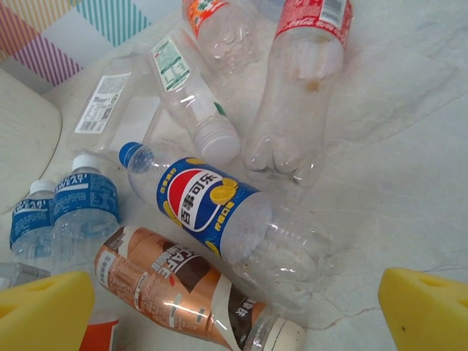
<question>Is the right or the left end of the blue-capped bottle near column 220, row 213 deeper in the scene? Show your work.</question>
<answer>Ends: right column 320, row 283; left column 124, row 146
Axis, left to right (right, down, forward): x=0.71, y=0.40, z=-0.58
Result: the left end</answer>
